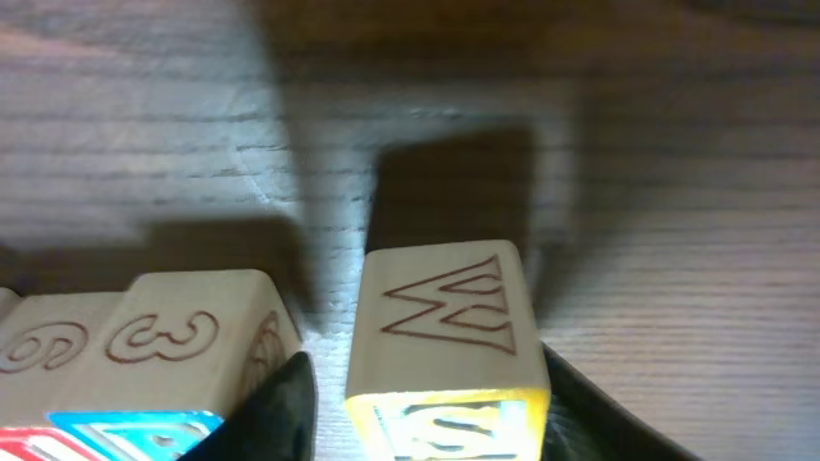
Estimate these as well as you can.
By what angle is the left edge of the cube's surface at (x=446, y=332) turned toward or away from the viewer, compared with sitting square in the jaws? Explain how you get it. Normal (right, down, forward): [-0.11, -0.72, -0.69]
Line between the fingertips: [1.00, 0.01, 0.01]
Result: 7 deg away from the viewer
